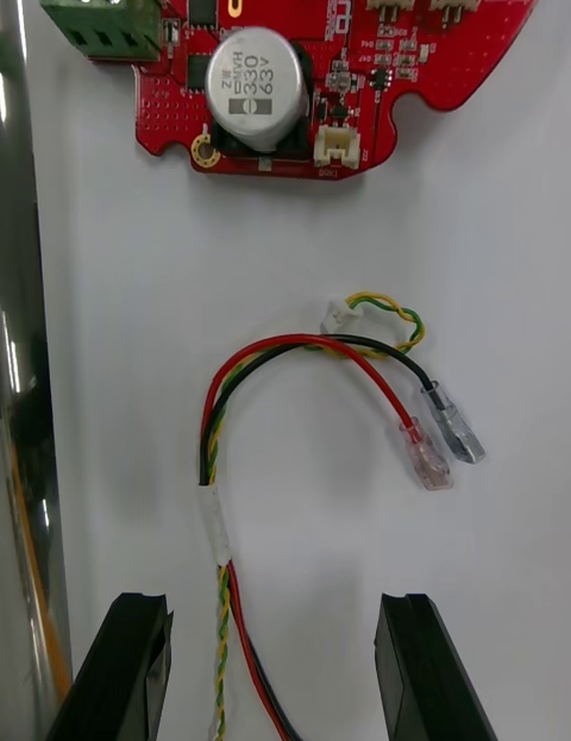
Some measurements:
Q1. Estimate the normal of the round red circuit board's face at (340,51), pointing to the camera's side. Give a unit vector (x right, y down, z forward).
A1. x=-0.14, y=0.27, z=-0.95

